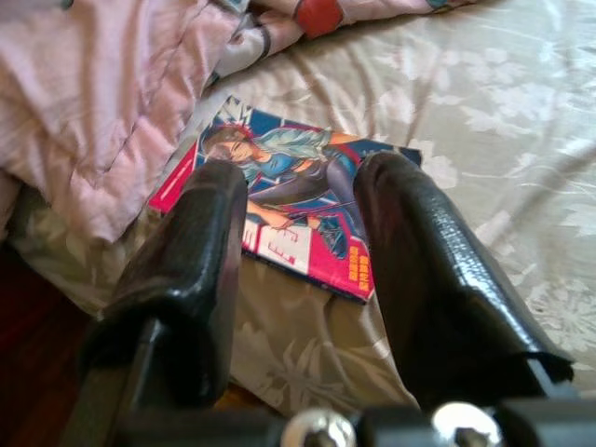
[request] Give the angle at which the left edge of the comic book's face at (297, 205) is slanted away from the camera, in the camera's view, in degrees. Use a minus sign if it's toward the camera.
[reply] 2
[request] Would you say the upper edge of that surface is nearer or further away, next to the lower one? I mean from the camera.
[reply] Further away.
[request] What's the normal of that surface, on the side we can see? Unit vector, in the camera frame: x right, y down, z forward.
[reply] x=-0.03, y=-0.52, z=-0.86
